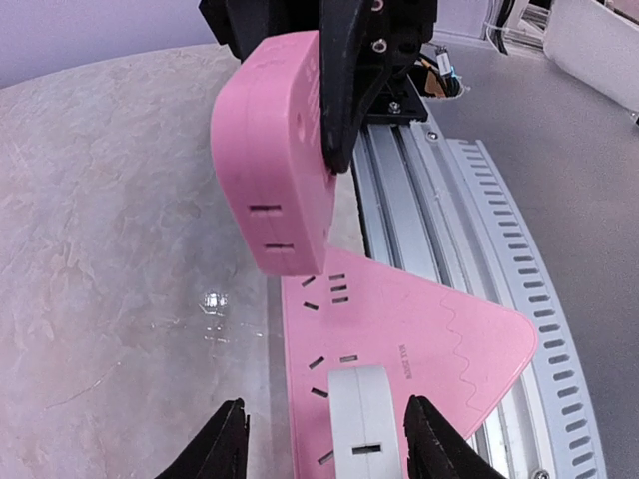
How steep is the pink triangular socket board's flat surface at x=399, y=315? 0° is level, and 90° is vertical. 11°
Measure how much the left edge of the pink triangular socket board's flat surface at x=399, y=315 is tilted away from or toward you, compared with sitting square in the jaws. 8° away
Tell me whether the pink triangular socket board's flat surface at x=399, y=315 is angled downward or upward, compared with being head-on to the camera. Up
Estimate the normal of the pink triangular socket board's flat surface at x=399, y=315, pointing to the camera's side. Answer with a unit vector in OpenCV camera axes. [-0.16, -0.58, -0.80]
